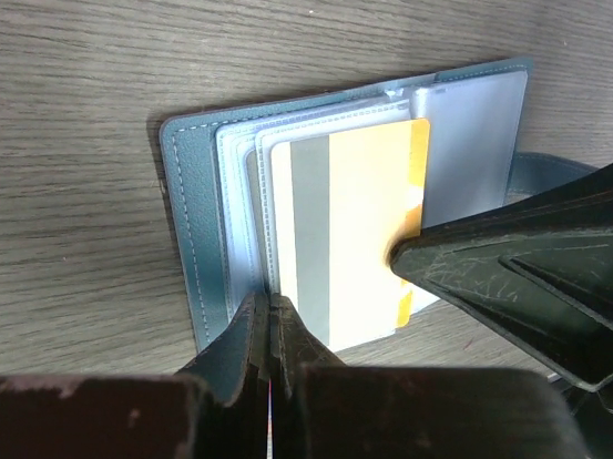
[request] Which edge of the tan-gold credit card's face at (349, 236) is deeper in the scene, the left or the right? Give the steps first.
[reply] Normal (right, down, forward): (0.46, 0.39, -0.80)
Result: right
